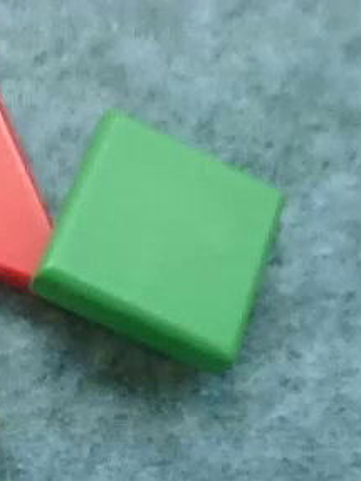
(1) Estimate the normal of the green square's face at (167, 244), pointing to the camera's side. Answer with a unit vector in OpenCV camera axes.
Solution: (0.35, -0.44, -0.83)
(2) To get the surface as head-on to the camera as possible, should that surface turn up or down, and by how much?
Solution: turn it down by 27°
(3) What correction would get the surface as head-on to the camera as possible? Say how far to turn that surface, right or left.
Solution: turn it left by 22°
